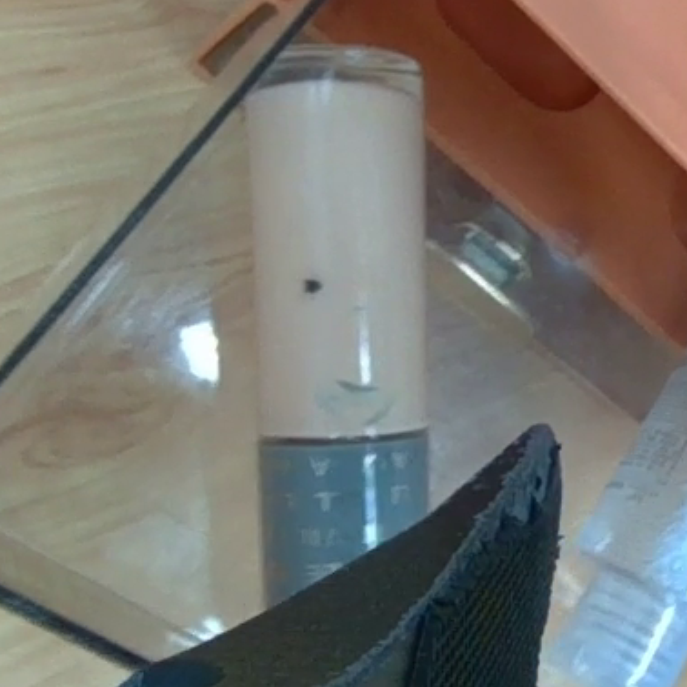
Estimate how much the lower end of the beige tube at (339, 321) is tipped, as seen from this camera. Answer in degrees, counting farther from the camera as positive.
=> 9
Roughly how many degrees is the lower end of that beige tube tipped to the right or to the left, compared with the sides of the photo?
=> 0 degrees
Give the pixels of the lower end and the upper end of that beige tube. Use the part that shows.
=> (342, 596) and (338, 47)
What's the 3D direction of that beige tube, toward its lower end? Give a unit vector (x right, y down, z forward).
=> [0.01, 0.99, 0.16]
